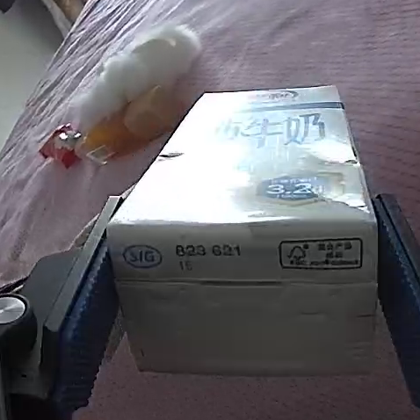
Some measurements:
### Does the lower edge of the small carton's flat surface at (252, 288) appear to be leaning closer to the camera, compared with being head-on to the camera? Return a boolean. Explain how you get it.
Normal (right, down, forward): [-0.16, 0.38, -0.91]
Result: false

